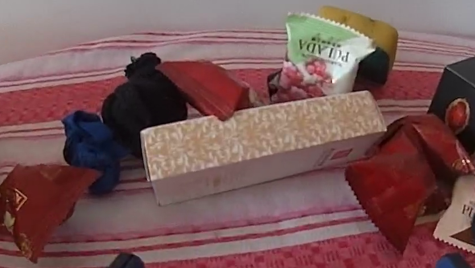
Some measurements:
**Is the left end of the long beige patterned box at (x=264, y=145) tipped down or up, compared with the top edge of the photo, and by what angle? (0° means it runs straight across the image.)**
14 deg down

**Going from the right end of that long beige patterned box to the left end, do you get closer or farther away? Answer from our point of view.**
Closer

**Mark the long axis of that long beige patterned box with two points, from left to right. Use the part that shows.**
(x=147, y=176) and (x=382, y=116)

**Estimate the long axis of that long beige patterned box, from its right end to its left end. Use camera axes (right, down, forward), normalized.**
(-0.95, 0.23, -0.20)

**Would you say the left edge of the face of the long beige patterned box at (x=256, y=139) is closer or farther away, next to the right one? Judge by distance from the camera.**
Closer

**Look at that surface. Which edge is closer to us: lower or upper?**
Lower

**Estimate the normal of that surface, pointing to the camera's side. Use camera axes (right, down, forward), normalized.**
(0.11, -0.43, -0.90)

